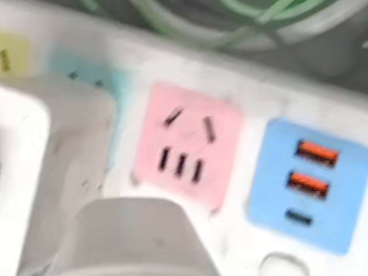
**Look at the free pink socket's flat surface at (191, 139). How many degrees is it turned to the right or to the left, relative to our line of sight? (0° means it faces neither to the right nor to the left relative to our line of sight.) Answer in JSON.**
{"direction": "left", "degrees": 16}

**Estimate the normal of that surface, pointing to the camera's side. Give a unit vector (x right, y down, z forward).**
[-0.29, 0.12, -0.95]

